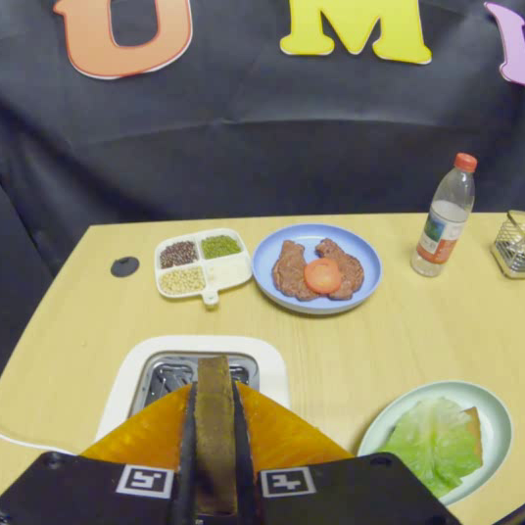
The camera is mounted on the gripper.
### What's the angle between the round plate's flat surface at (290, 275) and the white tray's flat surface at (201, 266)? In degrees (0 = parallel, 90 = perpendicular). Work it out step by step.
Normal (right, down, forward): [-0.04, -0.72, -0.70]
Other normal: [-0.03, -0.75, -0.66]
Result: 3°

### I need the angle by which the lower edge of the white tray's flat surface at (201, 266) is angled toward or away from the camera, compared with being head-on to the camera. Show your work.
Normal (right, down, forward): [-0.03, -0.75, -0.66]
Result: 48° toward

